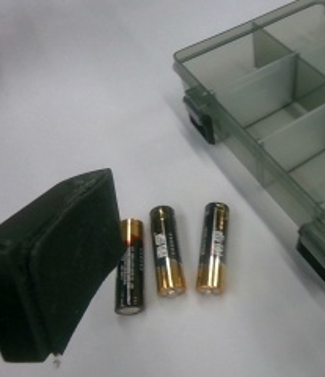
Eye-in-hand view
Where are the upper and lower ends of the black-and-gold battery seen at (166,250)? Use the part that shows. (160,206) and (171,296)
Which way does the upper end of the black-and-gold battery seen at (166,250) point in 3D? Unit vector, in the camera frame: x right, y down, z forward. x=-0.10, y=-0.81, z=0.58
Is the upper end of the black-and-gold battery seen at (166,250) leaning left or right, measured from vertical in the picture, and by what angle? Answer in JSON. {"direction": "left", "degrees": 7}
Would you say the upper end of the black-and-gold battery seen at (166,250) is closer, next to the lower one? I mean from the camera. no
